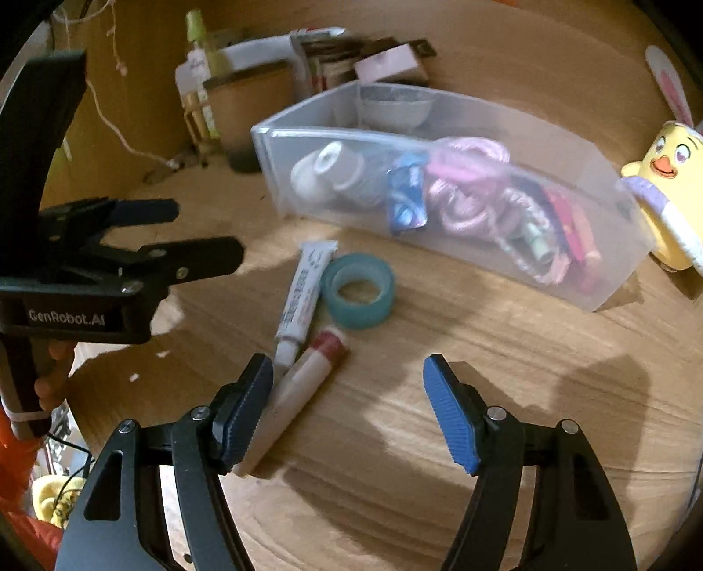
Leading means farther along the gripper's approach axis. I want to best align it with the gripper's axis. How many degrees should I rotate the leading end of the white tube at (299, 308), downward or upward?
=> turn it 37 degrees down
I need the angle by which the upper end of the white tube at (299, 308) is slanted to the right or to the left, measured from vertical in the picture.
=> 16 degrees right
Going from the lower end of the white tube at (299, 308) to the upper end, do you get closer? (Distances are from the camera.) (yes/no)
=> no
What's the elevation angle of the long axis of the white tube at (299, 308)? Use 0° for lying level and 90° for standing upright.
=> 1 degree
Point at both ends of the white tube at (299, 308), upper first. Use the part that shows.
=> (322, 236) and (279, 380)
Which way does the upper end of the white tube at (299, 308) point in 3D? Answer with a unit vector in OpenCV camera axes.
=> (0.13, -0.77, 0.62)
